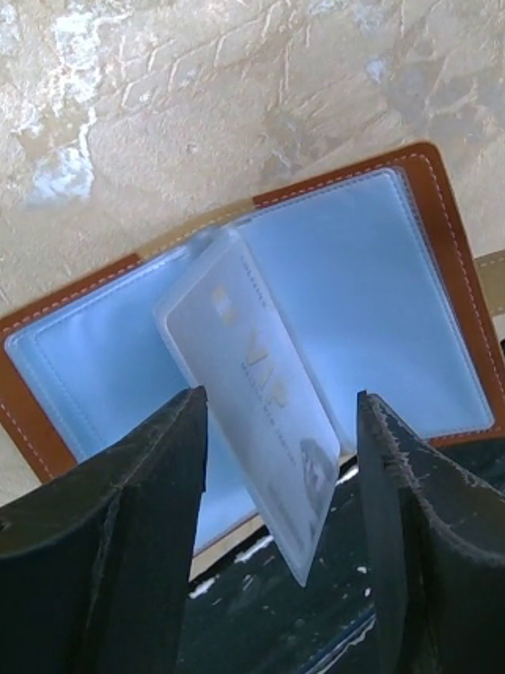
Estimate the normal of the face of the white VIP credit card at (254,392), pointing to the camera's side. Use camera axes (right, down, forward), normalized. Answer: (0.84, -0.21, -0.50)
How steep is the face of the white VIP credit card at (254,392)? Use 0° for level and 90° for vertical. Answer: 47°.
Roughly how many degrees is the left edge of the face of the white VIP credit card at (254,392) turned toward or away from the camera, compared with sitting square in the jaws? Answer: Toward the camera by 61°.
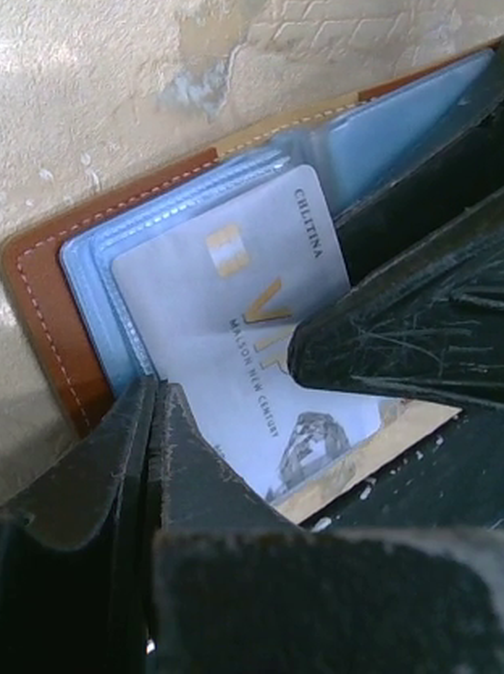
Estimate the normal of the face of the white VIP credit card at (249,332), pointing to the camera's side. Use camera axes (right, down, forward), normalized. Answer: (0.49, 0.31, -0.82)
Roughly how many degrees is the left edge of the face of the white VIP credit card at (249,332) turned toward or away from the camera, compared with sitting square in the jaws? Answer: Toward the camera by 23°.
